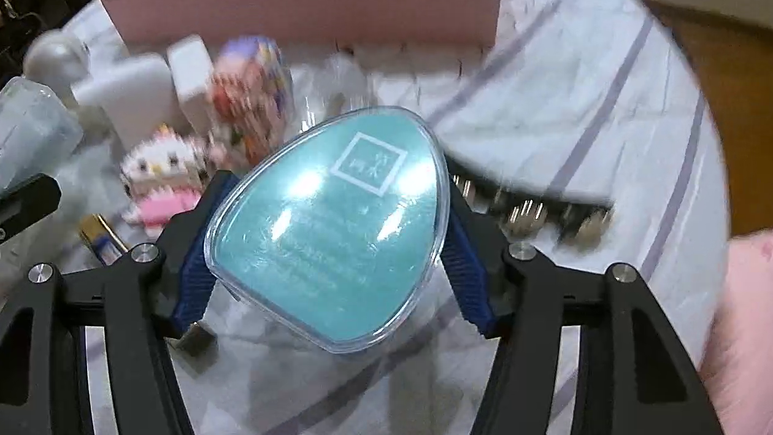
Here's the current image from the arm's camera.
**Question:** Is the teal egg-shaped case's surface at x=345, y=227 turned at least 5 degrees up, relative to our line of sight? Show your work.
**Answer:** Normal (right, down, forward): [0.00, -0.40, -0.92]
Result: yep

